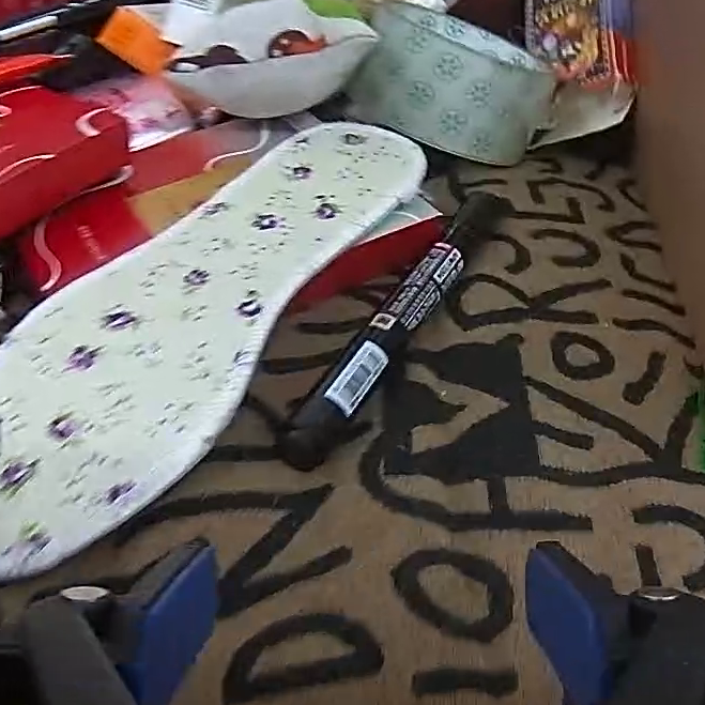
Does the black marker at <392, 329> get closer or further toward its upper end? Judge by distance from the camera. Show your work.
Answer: Ends: upper <494, 194>; lower <290, 464>
Axis, lower to upper (right, down, forward): [0.46, -0.58, 0.67]
Result: further
